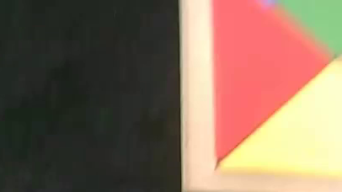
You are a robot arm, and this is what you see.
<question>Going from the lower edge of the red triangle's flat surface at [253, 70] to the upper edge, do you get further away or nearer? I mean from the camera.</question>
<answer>Further away.</answer>
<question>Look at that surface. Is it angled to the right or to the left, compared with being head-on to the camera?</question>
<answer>Right.</answer>
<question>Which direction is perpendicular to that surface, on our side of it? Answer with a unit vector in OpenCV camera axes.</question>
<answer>(0.29, -0.38, -0.88)</answer>
